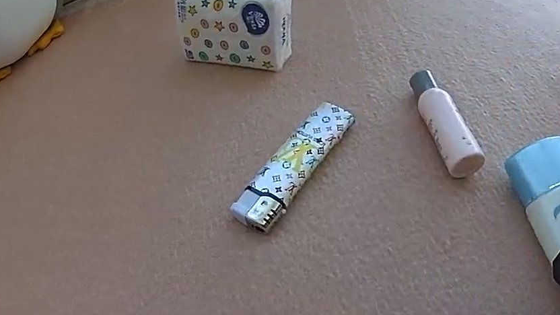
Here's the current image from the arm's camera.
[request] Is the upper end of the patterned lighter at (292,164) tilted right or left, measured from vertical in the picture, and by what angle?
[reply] 40° right.
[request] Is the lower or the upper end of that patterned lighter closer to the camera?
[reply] Lower.
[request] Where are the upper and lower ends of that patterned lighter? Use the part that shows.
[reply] (343,106) and (244,225)
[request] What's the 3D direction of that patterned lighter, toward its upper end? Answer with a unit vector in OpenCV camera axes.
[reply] x=0.60, y=-0.67, z=0.44
